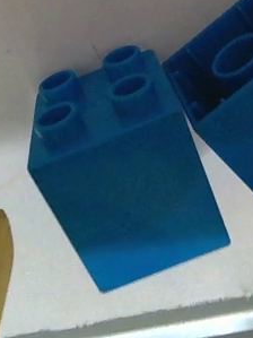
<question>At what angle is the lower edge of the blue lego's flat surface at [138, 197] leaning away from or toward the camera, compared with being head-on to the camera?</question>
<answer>away by 40 degrees</answer>
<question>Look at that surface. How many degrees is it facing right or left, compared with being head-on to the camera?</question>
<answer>right by 11 degrees</answer>
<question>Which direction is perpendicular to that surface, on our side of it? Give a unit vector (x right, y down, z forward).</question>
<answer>x=0.13, y=0.59, z=-0.80</answer>
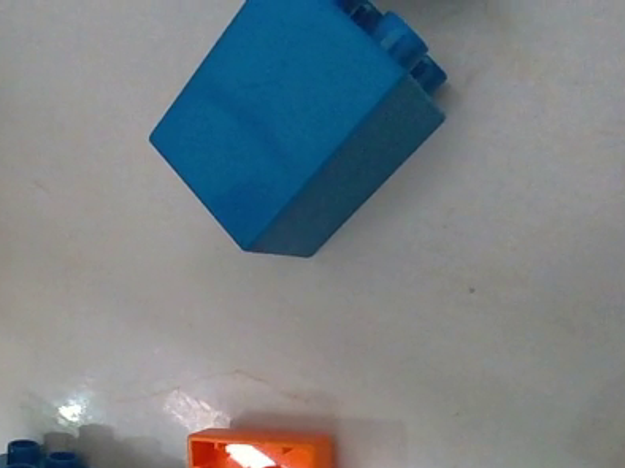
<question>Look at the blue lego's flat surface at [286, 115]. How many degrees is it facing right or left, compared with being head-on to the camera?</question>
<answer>left by 25 degrees</answer>
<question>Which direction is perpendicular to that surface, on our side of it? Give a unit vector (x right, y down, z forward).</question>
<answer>x=-0.36, y=-0.08, z=-0.93</answer>
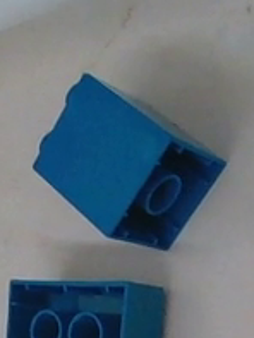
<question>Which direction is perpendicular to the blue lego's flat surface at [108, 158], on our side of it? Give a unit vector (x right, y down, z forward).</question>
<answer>x=-0.56, y=-0.22, z=-0.79</answer>
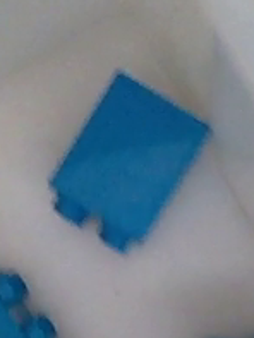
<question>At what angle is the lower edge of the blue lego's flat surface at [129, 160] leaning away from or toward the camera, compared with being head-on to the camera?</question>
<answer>toward by 8 degrees</answer>
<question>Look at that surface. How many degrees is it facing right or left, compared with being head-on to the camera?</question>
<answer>right by 3 degrees</answer>
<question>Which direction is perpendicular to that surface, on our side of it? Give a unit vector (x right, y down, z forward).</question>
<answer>x=0.06, y=-0.13, z=-0.99</answer>
